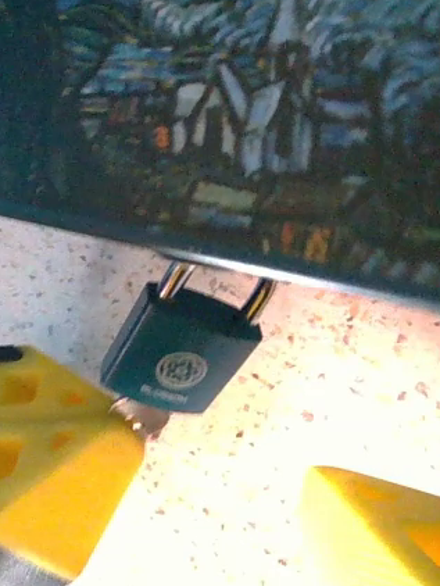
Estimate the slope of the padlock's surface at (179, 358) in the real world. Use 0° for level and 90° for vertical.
40 degrees
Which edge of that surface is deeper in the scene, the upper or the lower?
the lower edge
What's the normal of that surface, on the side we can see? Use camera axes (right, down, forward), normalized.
(0.05, 0.50, -0.87)
